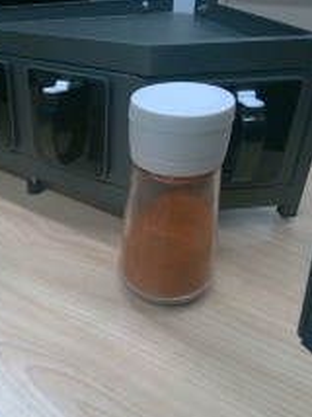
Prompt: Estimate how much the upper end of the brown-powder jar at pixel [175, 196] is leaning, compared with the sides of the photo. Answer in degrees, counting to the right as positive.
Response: 6

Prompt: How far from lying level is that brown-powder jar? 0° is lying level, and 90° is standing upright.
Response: 89 deg

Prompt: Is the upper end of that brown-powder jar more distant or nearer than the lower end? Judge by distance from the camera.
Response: nearer

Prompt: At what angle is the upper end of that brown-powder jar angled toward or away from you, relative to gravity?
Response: 0 deg

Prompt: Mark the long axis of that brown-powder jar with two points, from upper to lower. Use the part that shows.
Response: [187, 82] and [163, 304]

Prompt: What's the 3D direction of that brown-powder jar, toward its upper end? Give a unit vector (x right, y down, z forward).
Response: (0.06, -0.85, -0.53)

